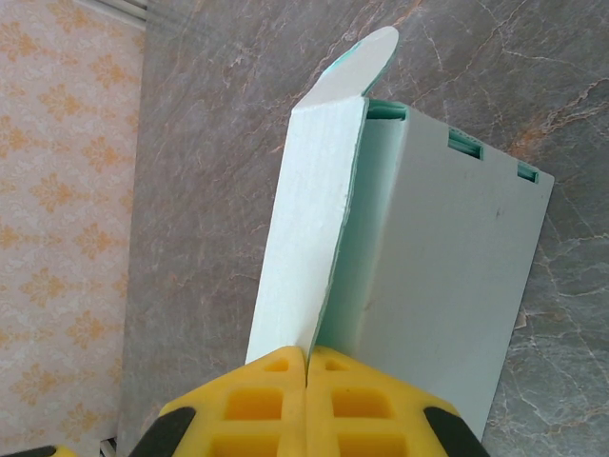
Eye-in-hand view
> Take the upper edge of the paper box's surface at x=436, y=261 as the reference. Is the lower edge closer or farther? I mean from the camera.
Farther.
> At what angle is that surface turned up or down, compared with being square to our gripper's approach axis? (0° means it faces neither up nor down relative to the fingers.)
10° up.
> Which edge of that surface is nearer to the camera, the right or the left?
The left edge.
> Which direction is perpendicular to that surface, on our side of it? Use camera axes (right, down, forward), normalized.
(0.61, 0.23, -0.76)
